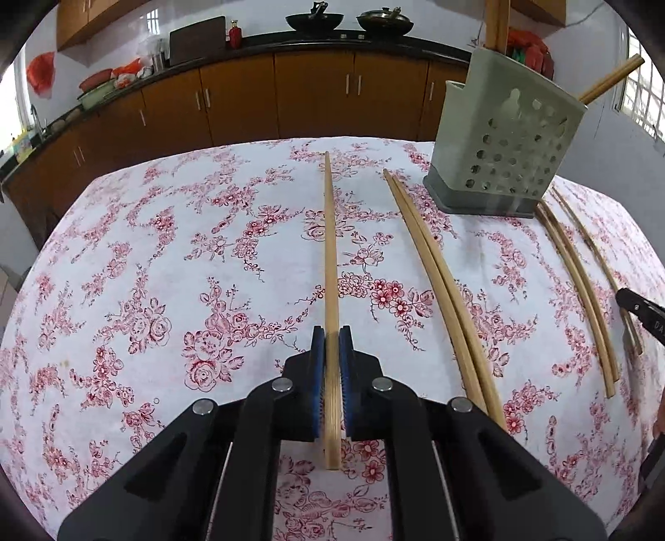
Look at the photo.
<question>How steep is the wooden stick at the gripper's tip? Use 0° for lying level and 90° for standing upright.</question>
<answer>0 deg</answer>
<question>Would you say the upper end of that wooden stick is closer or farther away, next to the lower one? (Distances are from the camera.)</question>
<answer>farther away</answer>
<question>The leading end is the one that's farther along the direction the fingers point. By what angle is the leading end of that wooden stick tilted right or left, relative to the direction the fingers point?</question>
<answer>1 deg left</answer>
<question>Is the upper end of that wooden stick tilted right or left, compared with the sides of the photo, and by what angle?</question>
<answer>1 deg left</answer>
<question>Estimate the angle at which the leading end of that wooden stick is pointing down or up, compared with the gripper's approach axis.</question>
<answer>36 deg up</answer>
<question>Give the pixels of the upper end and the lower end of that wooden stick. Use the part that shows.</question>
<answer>column 328, row 151 and column 334, row 469</answer>
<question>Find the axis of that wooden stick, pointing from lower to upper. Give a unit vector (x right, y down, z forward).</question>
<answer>x=-0.02, y=-0.78, z=0.63</answer>
